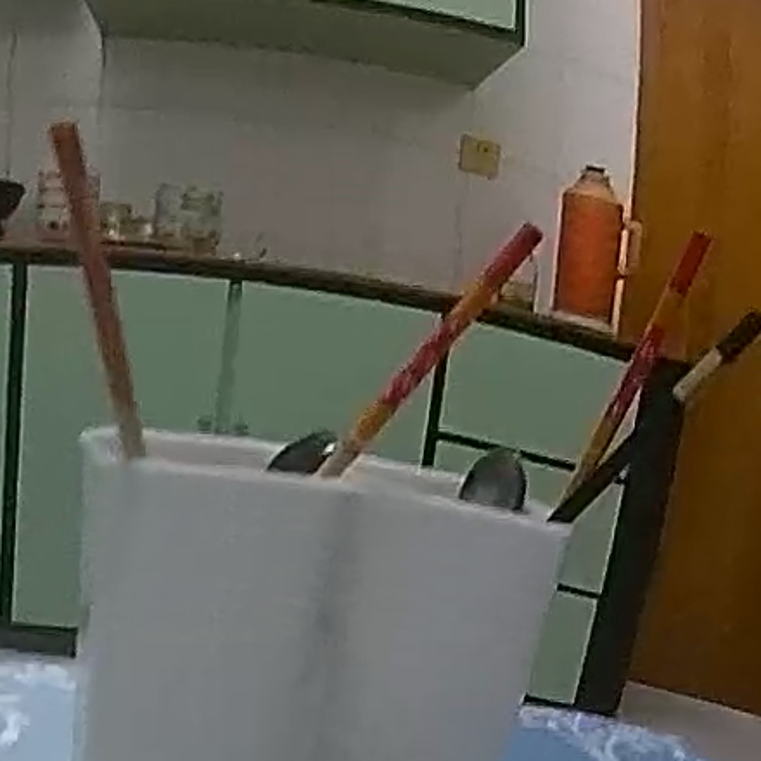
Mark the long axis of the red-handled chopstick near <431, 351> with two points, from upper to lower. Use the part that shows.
<537, 227> and <324, 479>

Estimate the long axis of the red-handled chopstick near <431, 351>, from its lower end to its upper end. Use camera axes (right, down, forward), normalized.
[0.62, -0.77, -0.13]

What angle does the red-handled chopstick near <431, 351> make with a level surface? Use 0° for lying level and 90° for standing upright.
60 deg

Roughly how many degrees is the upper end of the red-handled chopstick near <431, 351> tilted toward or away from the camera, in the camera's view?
5 deg toward

